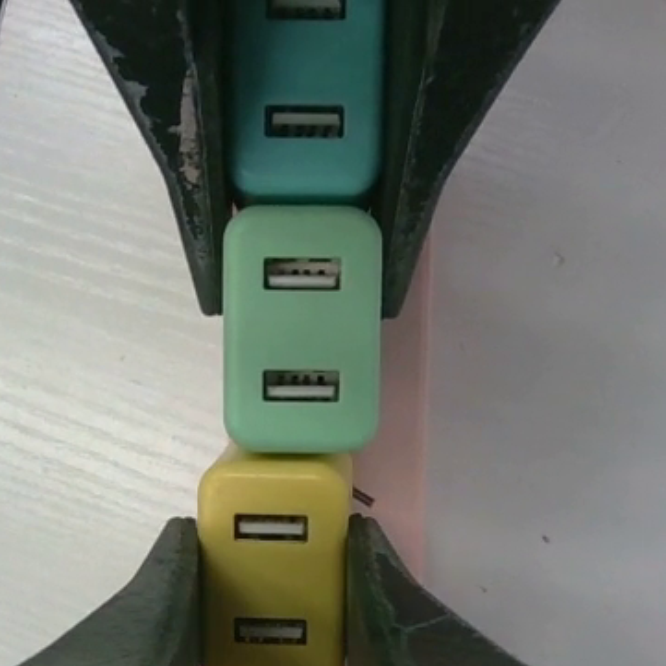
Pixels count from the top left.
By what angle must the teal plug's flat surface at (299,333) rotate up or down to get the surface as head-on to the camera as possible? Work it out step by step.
Normal (right, down, forward): [0.04, -0.01, -1.00]
Result: Turn it 1° down.
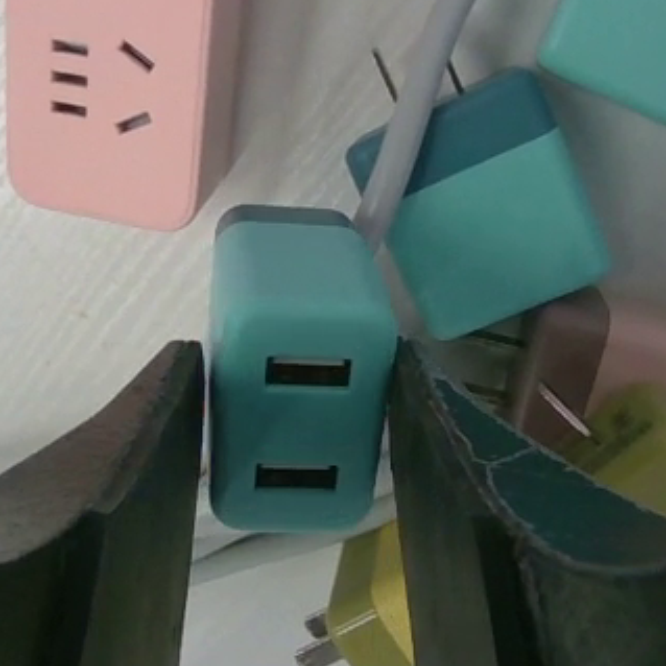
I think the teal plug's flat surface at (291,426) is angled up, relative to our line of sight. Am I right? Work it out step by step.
Normal (right, down, forward): [0.06, 0.44, -0.90]
Result: No.
